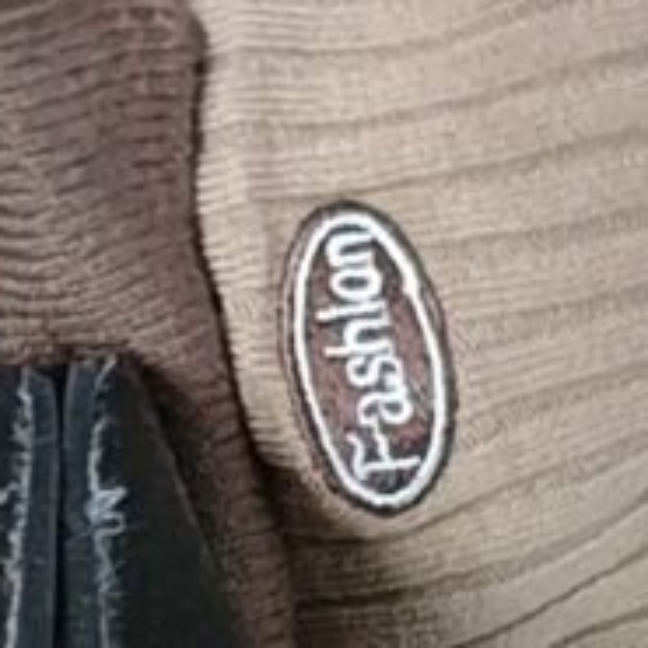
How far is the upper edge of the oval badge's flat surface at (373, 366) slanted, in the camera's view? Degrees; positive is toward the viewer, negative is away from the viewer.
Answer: -2
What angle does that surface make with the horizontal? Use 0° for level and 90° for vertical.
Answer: 7°.
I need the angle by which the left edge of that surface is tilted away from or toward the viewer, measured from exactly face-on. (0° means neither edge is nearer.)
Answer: 4° toward.
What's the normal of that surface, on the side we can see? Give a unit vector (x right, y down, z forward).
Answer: (0.03, -0.07, -1.00)
